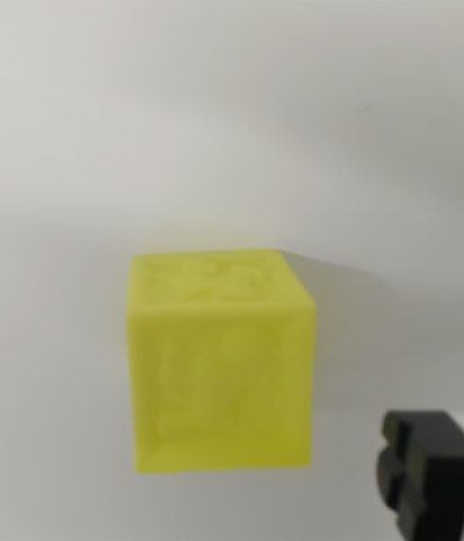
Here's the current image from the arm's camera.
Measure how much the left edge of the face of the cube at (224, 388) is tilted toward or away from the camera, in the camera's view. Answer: toward the camera by 7 degrees
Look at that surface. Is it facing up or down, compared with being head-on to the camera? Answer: down
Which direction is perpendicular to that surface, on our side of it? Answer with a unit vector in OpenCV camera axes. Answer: (0.13, 0.29, -0.95)
